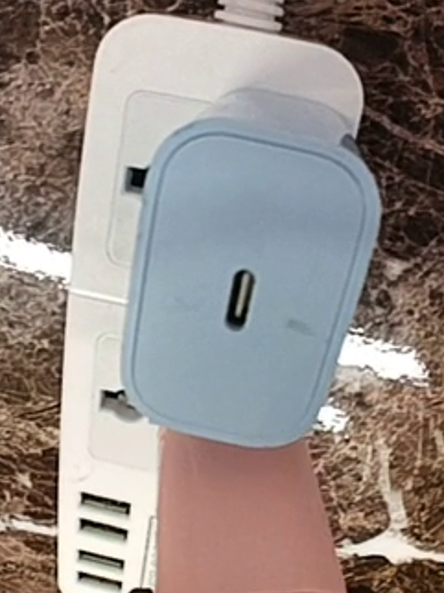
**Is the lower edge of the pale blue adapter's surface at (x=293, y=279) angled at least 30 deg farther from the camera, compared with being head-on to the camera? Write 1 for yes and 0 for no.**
0

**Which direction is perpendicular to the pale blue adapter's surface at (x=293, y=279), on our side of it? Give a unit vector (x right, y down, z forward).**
(-0.14, 0.39, -0.91)

